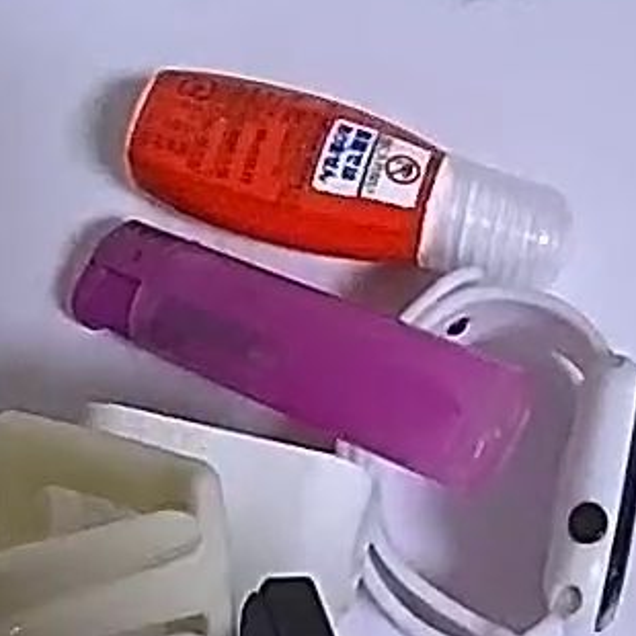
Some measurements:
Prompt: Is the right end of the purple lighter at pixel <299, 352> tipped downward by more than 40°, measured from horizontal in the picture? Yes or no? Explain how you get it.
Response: Ends: right <515, 445>; left <82, 260>
Result: No

